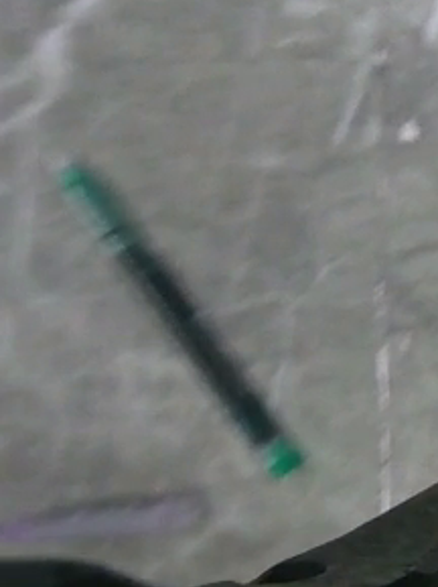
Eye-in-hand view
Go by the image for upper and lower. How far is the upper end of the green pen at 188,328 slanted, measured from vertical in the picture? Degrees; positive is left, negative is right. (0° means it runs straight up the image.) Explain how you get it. Ends: upper 70,166; lower 292,471
Result: 36
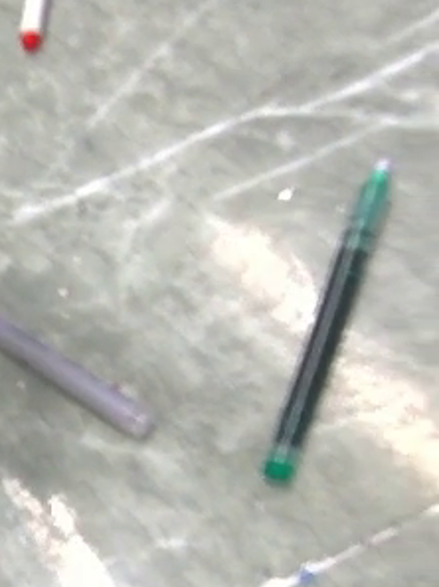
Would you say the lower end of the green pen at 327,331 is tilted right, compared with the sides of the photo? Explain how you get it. Ends: lower 273,483; upper 387,161
Result: Nope.
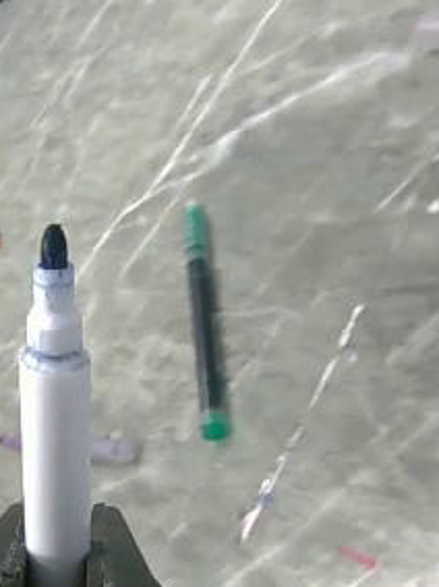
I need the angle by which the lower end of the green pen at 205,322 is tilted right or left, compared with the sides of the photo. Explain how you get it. Ends: lower 217,440; upper 192,201
Result: Right by 6 deg.
